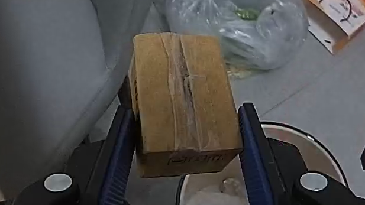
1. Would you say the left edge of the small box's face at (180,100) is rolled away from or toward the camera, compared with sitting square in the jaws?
Toward.
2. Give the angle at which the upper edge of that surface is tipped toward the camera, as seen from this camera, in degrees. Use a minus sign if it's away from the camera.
-29
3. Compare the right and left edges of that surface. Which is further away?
Right.
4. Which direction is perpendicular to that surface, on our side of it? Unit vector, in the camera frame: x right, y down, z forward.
(0.16, -0.47, -0.87)
